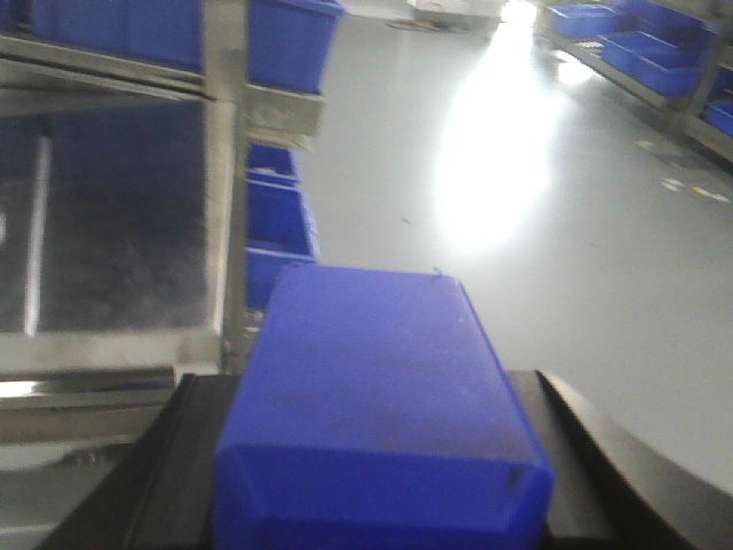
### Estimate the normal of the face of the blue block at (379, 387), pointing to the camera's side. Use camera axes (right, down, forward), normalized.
[0.06, -0.92, -0.40]

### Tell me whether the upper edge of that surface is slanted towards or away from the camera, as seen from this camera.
away from the camera

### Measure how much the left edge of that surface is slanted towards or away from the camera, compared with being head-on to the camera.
towards the camera by 7°

